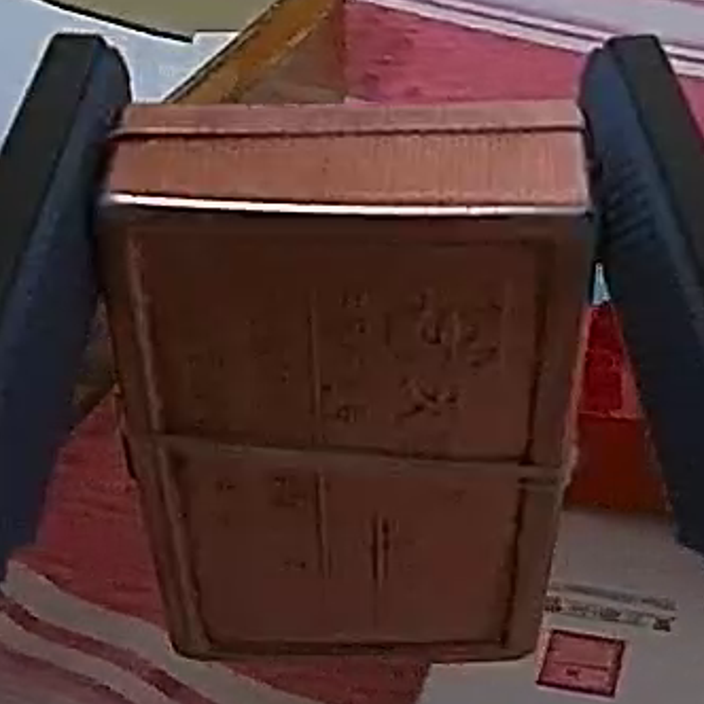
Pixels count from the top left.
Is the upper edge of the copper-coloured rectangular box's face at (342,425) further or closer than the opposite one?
Closer
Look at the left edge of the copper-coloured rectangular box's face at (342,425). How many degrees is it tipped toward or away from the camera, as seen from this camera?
0°
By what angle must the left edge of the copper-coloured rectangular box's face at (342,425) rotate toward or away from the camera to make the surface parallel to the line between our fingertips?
0°
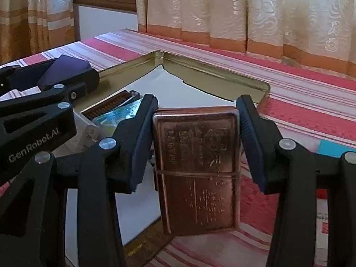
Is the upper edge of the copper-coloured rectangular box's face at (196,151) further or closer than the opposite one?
Closer
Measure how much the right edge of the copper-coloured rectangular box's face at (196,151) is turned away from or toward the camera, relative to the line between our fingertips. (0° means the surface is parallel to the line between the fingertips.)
Away by 1°
